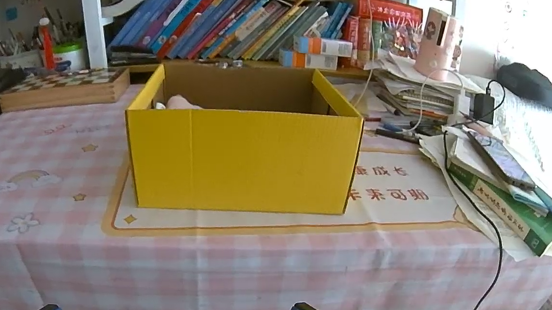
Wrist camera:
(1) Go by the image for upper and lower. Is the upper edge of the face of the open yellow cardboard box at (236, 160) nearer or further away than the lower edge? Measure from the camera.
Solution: nearer
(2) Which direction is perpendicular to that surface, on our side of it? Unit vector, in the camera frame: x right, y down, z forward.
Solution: (0.12, 0.45, -0.88)
